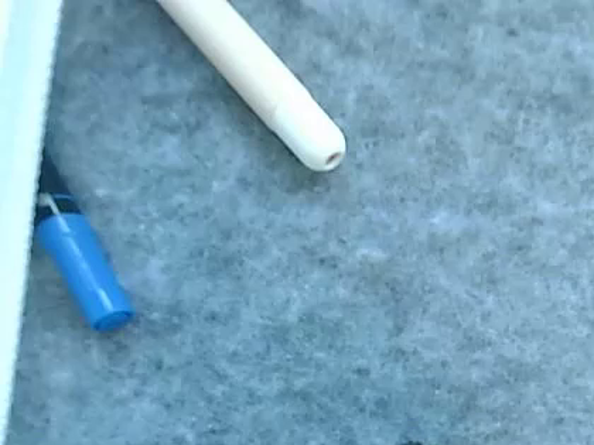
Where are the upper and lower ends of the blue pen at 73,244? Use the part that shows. 31,152 and 114,329
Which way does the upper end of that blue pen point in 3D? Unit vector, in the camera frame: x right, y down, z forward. [-0.41, -0.84, 0.35]
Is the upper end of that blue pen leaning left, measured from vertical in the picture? yes
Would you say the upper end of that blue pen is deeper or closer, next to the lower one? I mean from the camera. deeper
